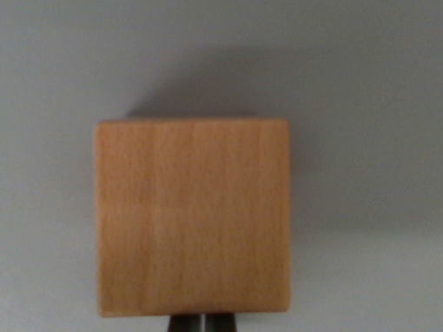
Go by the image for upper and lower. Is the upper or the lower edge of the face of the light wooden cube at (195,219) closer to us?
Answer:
the upper edge
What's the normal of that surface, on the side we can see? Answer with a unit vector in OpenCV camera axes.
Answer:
[0.03, 0.12, -0.99]
